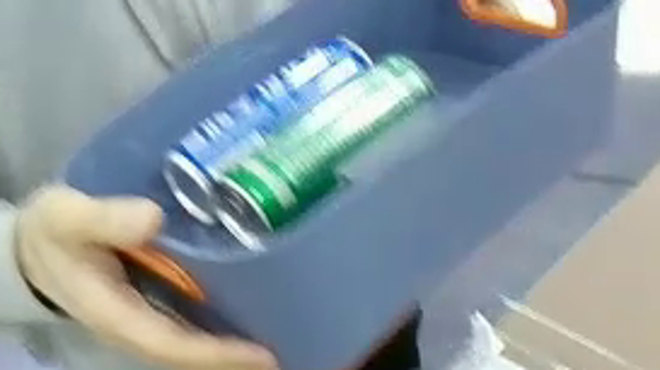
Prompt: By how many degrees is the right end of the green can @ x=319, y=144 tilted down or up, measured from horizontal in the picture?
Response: 39° up.

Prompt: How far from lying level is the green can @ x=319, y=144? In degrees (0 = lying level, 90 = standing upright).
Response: 1°.

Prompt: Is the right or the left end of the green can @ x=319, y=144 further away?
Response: Right.

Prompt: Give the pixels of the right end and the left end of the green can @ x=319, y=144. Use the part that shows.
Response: x=418, y=66 and x=223, y=226

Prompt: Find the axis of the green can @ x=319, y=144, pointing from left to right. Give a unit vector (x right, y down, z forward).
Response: [0.68, -0.60, 0.42]

